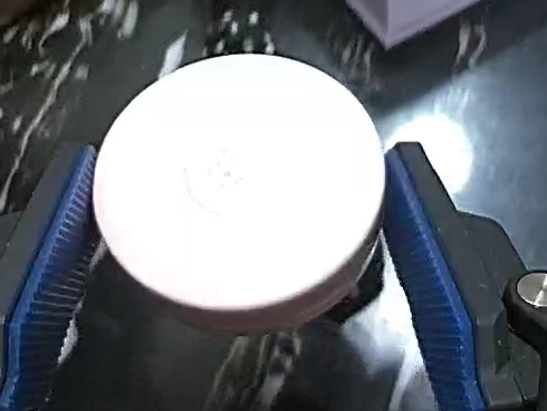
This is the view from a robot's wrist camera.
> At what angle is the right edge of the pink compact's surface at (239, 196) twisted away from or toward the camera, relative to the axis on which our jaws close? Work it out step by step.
Normal (right, down, forward): (-0.06, -0.39, -0.92)
Line between the fingertips: (1.00, -0.01, 0.05)
Result: Toward by 6 degrees
